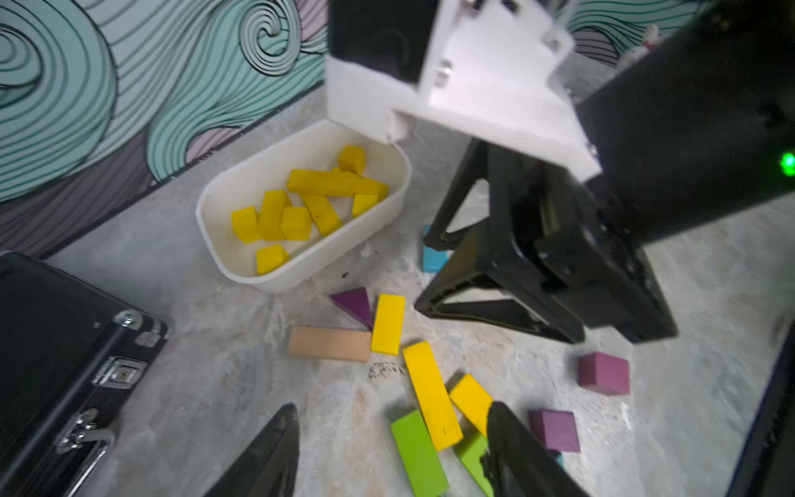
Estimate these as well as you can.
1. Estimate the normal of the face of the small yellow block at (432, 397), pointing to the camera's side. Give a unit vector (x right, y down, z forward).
x=-0.02, y=-0.49, z=-0.87
